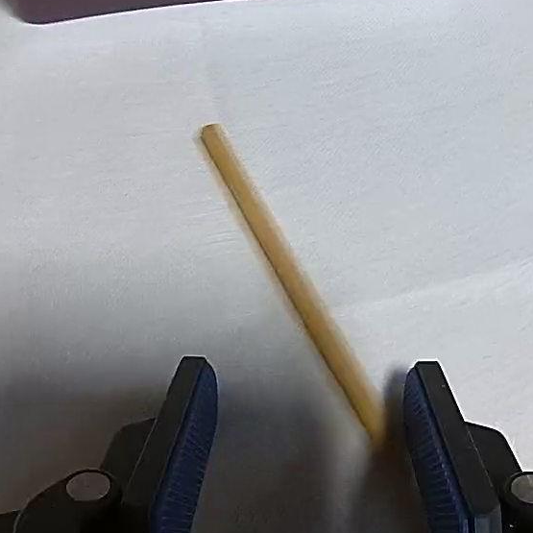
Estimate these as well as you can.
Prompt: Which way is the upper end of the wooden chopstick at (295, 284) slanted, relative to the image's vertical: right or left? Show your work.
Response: Ends: upper (204, 126); lower (388, 440)
Result: Left.

